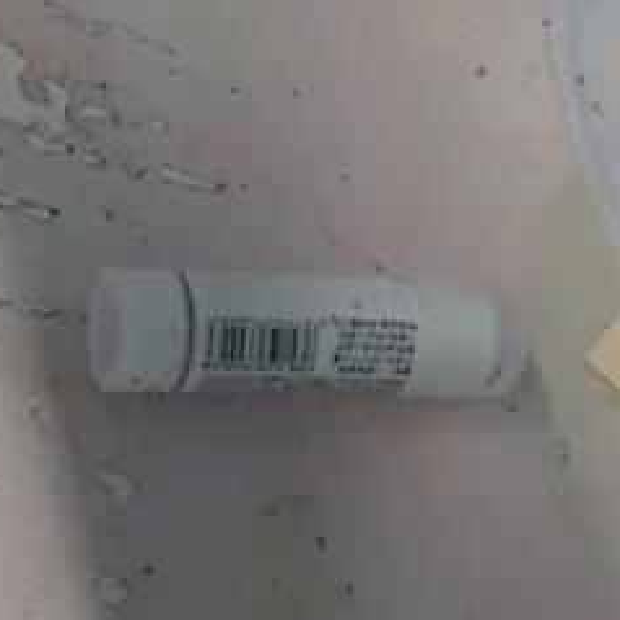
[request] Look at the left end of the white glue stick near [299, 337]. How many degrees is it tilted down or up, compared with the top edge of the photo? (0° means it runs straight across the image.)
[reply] Up by 1°
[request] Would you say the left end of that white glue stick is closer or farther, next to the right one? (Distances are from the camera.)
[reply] Closer
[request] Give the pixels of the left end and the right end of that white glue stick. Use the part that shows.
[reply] [88, 332] and [521, 342]
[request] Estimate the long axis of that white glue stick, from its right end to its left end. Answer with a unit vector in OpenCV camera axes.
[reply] [-0.91, -0.02, -0.41]
